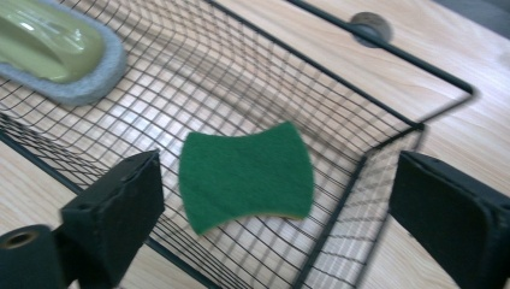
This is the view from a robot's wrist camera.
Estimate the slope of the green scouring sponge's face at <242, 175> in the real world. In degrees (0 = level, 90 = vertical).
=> 5 deg
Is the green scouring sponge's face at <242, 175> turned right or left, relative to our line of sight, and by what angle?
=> 2 deg right
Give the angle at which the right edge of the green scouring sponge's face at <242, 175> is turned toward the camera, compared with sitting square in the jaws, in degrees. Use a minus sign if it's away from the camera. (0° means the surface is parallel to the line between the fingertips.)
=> -4
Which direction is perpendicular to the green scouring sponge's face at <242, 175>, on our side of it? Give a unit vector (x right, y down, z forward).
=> x=0.08, y=-0.24, z=-0.97
